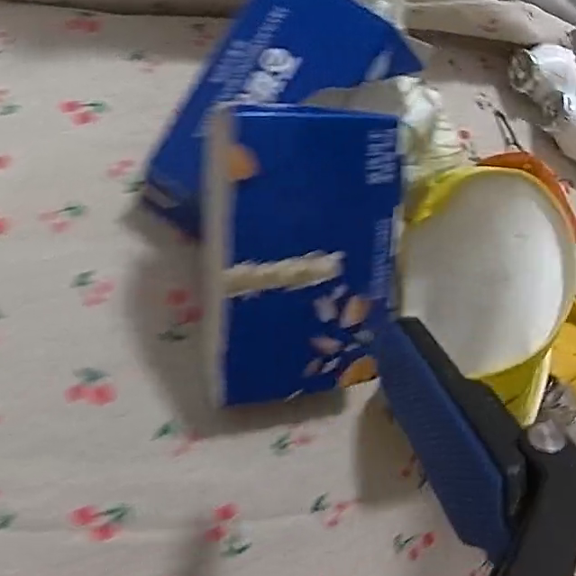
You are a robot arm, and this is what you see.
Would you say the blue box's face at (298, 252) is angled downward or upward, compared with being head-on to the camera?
down
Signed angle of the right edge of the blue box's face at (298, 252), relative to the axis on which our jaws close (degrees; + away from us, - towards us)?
6
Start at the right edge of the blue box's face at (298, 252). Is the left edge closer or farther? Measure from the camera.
closer
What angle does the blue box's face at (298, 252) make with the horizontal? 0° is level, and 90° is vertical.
40°
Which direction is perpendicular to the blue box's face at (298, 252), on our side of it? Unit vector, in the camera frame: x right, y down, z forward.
(0.32, 0.38, -0.87)
